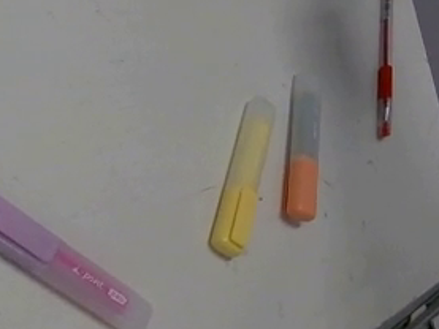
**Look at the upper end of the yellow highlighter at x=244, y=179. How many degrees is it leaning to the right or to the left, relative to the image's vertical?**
13 degrees to the right

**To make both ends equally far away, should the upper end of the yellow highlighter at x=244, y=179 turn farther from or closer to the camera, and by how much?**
Turn it 34 degrees closer to the camera

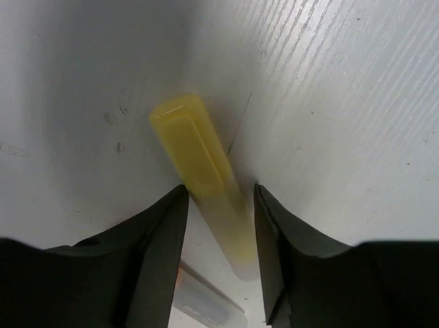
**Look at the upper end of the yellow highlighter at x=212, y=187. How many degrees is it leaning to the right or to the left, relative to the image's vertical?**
26 degrees to the left

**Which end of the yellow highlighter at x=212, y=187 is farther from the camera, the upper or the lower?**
The lower end

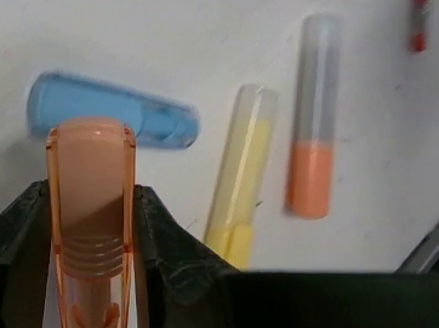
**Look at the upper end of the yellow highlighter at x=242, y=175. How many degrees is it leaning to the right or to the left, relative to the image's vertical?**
12 degrees to the right

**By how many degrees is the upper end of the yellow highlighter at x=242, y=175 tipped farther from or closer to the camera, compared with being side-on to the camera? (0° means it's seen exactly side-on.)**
3 degrees farther from the camera

